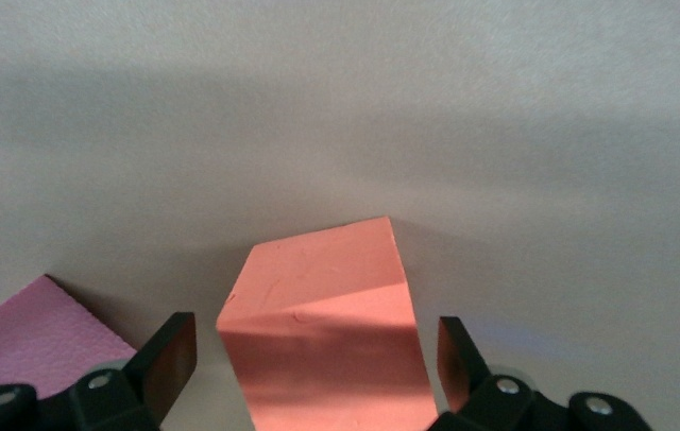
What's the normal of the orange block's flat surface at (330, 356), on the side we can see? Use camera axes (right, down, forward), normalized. [0.00, 0.32, -0.95]
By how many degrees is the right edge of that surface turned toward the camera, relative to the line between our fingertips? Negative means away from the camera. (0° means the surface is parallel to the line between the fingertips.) 0
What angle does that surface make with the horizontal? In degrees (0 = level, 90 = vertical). 2 degrees
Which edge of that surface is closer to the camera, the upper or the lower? the upper edge
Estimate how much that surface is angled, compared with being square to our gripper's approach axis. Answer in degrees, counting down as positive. 9
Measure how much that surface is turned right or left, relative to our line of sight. left by 1 degree
